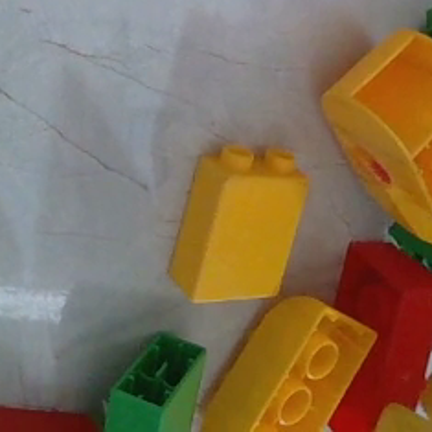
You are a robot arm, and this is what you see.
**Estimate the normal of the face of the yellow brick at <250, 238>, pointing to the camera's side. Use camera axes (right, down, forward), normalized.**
x=0.51, y=0.44, z=-0.74

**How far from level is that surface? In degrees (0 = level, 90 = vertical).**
0 deg.

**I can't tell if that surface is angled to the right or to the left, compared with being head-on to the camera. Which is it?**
Right.

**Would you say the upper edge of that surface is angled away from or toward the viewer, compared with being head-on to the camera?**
Toward.

